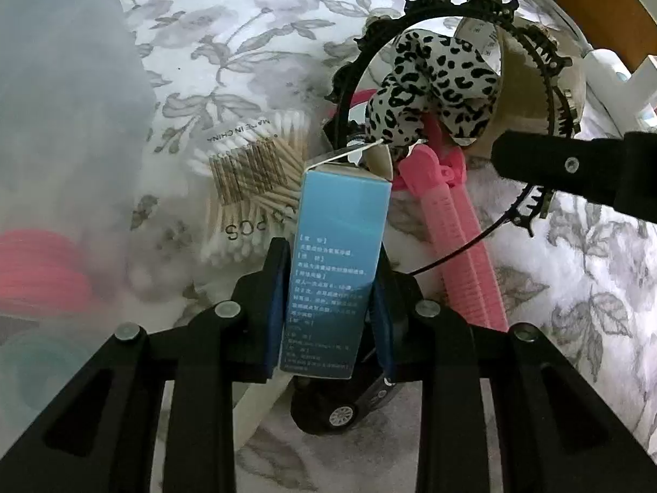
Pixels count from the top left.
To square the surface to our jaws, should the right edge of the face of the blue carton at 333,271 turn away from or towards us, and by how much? turn it 2° away from us
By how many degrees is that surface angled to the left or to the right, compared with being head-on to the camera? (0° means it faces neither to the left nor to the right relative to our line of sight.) 1° to the right
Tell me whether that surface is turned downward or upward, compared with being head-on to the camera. downward
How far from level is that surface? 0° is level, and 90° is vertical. 33°
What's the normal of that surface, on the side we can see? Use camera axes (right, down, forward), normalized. [0.00, 0.29, -0.96]
